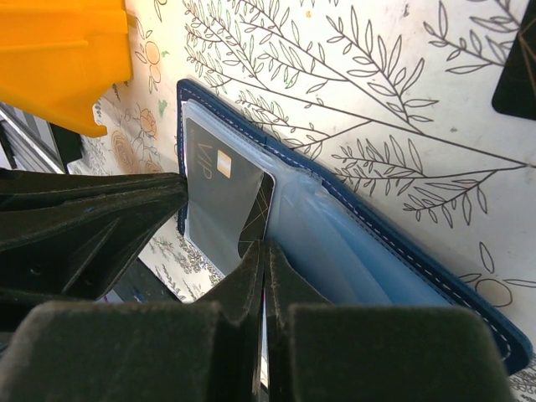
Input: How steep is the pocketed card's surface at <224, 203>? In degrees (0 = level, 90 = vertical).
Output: 2°
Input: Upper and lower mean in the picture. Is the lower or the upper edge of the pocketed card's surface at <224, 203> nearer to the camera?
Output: the upper edge
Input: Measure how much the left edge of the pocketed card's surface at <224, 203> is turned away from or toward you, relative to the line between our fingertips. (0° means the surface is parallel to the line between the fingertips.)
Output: 44° away from me
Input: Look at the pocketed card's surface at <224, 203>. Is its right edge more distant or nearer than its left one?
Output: nearer
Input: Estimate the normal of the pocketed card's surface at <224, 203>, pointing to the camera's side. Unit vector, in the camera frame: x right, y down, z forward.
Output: [-0.70, 0.39, -0.60]
